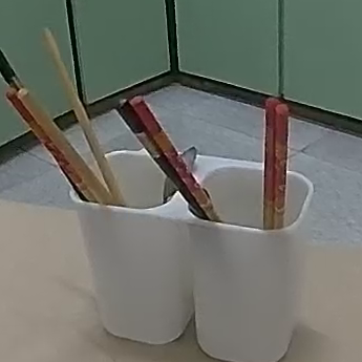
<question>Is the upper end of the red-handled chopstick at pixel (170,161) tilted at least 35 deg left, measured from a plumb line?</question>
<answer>No</answer>
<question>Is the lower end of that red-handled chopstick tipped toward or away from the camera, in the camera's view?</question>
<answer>Away</answer>
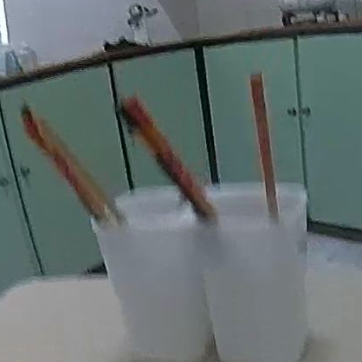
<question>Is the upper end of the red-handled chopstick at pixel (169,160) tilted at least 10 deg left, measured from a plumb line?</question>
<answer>Yes</answer>
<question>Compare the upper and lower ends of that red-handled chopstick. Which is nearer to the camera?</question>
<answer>Upper</answer>
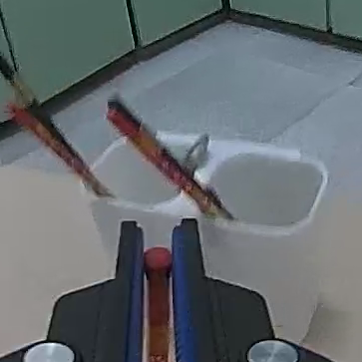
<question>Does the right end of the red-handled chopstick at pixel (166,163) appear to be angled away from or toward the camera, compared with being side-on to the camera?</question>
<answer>Away</answer>
